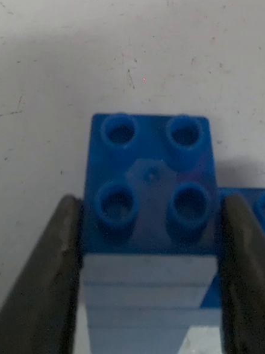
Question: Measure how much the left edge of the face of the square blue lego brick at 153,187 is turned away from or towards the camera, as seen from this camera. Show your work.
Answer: Normal (right, down, forward): [-0.04, -0.44, -0.90]
Result: 0 deg.

